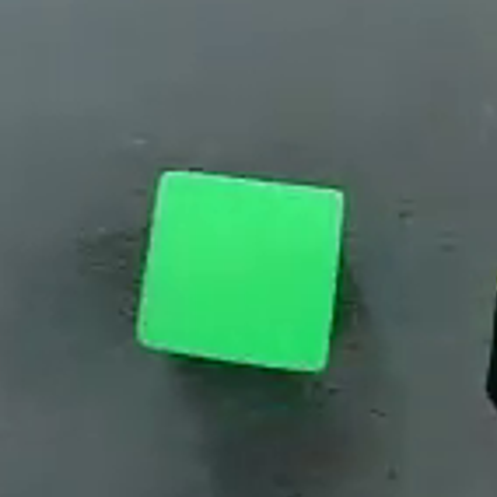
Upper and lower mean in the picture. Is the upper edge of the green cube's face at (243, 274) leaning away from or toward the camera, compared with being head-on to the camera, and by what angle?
7 degrees away.
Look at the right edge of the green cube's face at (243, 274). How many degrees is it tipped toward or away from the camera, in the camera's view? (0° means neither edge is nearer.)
4 degrees toward.
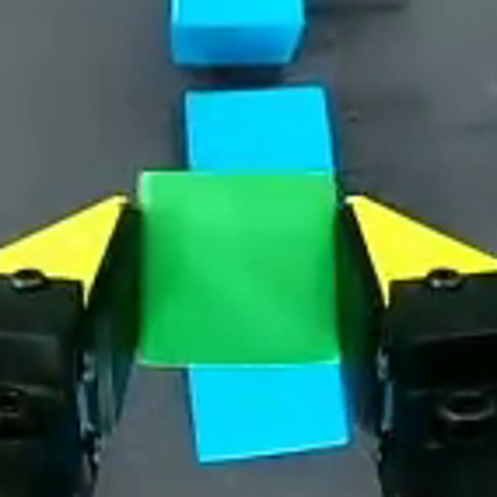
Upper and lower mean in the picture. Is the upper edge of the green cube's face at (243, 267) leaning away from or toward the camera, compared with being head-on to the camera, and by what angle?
2 degrees away.
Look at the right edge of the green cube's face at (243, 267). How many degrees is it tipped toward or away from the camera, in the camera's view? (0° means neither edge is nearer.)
4 degrees away.
